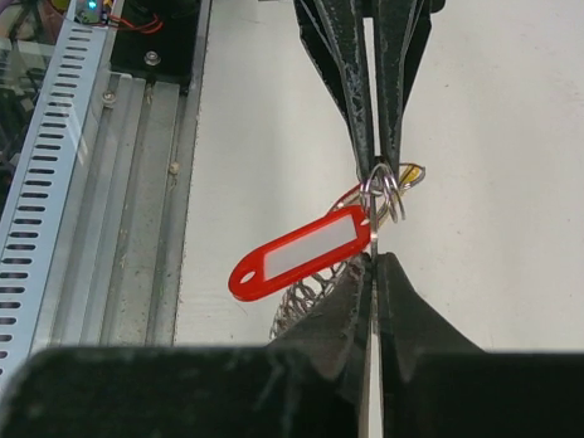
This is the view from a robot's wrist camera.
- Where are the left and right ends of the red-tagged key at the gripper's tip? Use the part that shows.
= (229, 289) and (370, 225)
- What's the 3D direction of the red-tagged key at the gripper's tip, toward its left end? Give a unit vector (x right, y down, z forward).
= x=-0.89, y=0.41, z=0.20
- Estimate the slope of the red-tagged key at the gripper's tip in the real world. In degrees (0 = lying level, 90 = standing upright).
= 30°
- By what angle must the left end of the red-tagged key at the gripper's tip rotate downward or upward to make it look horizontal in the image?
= turn it 24° up
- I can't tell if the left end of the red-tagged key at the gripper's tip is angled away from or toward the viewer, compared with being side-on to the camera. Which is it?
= away
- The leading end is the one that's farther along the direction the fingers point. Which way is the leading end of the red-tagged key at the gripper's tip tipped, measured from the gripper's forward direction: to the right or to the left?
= right
